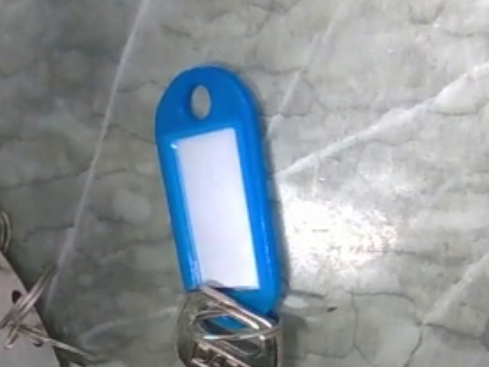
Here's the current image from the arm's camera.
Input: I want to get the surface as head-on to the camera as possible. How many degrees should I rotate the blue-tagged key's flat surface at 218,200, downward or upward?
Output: turn it 12° upward
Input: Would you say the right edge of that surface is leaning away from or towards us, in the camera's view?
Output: towards us
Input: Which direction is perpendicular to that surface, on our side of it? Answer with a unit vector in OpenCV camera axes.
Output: x=-0.52, y=0.15, z=-0.84
